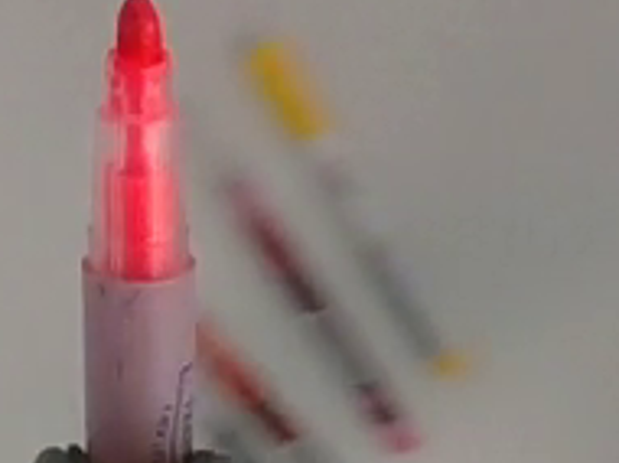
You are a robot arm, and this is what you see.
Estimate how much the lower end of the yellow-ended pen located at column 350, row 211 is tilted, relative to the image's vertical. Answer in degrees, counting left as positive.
-28
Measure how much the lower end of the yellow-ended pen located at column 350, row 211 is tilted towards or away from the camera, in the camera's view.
5° towards
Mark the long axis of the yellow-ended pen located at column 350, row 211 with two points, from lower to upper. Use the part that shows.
column 443, row 382 and column 258, row 40
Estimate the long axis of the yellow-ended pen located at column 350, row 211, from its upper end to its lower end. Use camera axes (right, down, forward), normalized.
x=0.47, y=0.88, z=-0.08
